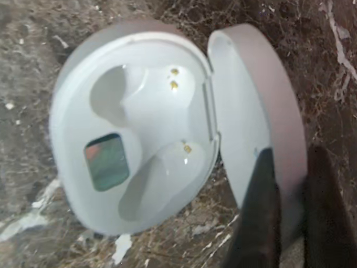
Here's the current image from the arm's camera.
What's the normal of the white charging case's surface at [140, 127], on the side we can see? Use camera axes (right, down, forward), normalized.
[0.33, 0.57, -0.75]
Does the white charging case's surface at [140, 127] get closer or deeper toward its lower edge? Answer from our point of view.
Deeper
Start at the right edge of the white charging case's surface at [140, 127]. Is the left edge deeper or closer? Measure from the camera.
Closer
